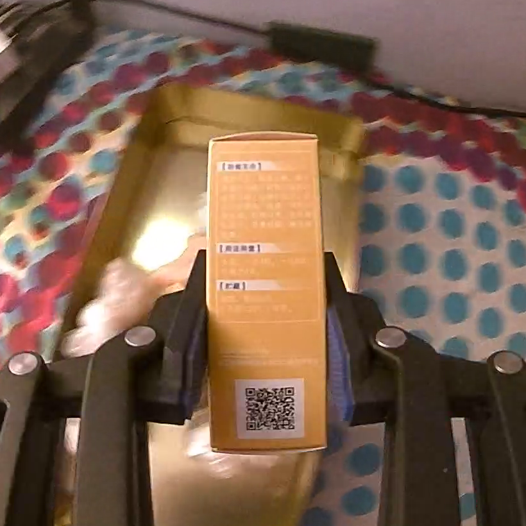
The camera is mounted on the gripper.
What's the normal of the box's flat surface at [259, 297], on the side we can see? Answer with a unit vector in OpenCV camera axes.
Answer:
x=-0.01, y=-0.06, z=-1.00
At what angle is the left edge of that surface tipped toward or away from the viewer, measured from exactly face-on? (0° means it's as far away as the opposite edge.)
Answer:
away from the viewer by 1 degree
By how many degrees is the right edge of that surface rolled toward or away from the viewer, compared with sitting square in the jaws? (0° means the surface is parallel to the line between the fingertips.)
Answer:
toward the viewer by 1 degree
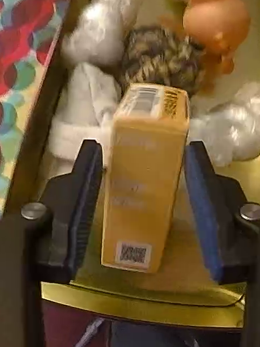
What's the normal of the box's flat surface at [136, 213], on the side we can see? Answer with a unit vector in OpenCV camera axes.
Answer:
x=-0.04, y=0.44, z=-0.90
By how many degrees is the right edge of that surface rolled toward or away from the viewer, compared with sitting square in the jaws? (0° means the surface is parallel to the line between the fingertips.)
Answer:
toward the viewer by 1 degree
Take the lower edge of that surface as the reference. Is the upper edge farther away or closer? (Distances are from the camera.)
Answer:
closer
